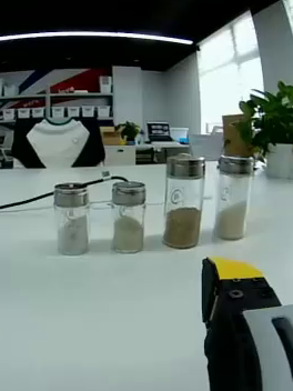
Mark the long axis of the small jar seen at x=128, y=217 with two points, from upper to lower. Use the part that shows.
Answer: x=127, y=181 and x=128, y=252
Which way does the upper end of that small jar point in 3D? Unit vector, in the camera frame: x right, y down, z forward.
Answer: (-0.01, -0.97, -0.25)
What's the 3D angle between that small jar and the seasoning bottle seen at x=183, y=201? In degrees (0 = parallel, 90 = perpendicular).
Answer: 2 degrees.
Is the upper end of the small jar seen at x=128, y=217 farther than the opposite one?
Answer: No.
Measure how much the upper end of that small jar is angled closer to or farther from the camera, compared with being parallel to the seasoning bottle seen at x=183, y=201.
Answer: 1 degree closer to the camera.
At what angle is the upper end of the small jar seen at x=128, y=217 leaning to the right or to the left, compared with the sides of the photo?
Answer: 1 degree to the left.
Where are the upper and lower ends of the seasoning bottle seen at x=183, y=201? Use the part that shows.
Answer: x=184, y=154 and x=180, y=248
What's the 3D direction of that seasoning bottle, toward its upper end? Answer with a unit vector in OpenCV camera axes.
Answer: (0.00, -0.97, -0.23)
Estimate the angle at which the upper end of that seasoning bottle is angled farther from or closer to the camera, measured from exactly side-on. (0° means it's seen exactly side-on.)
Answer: 15 degrees closer to the camera.
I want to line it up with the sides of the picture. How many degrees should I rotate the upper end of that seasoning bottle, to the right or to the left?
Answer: Turn it 2 degrees to the left.
